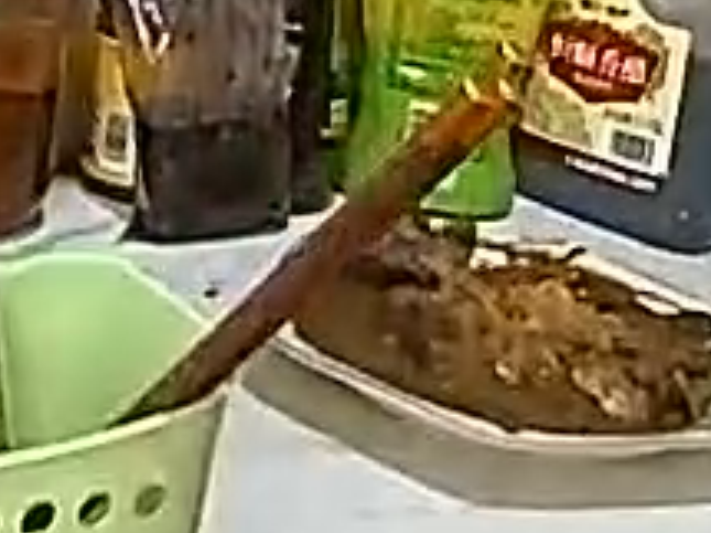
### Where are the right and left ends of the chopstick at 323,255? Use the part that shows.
510,77 and 132,428

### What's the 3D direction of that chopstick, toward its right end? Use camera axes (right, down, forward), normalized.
(0.67, -0.60, -0.43)

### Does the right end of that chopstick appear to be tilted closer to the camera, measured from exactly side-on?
yes

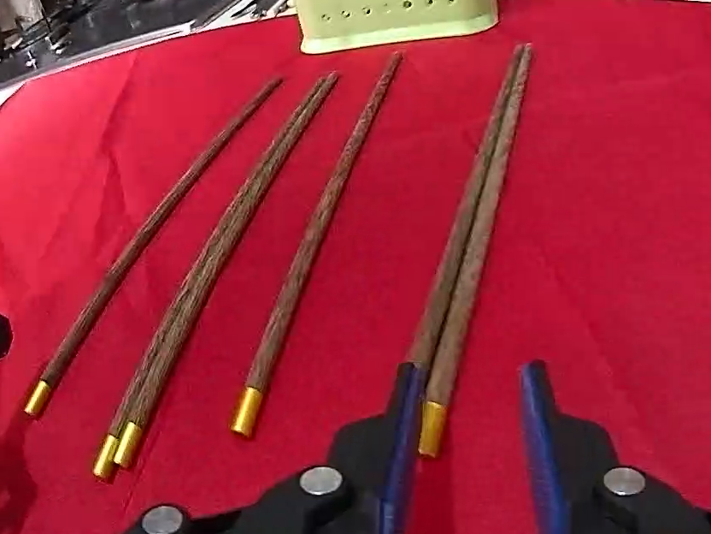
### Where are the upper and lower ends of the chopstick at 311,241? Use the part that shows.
398,52 and 239,435

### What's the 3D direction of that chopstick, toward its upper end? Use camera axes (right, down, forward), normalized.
(0.24, -0.74, 0.63)

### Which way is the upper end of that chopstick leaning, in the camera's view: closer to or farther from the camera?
farther from the camera

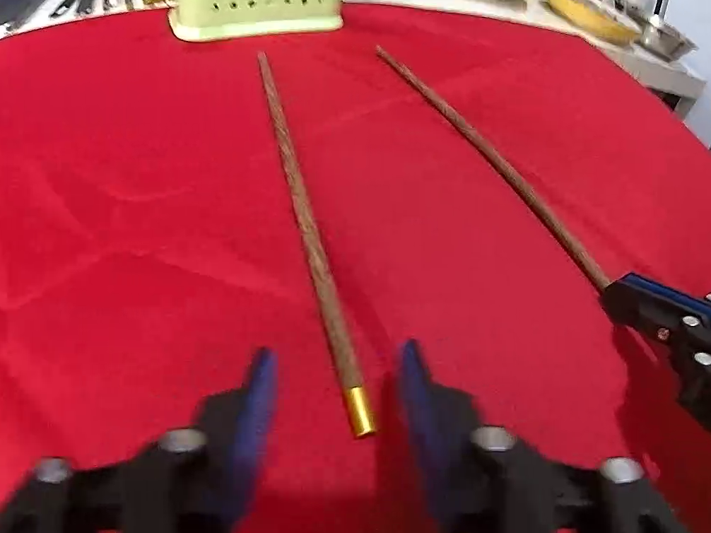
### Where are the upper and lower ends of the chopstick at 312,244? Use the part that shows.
261,52 and 366,436

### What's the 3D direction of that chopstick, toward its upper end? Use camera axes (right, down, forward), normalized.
(-0.26, -0.78, 0.57)

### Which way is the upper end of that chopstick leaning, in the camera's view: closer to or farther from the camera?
farther from the camera

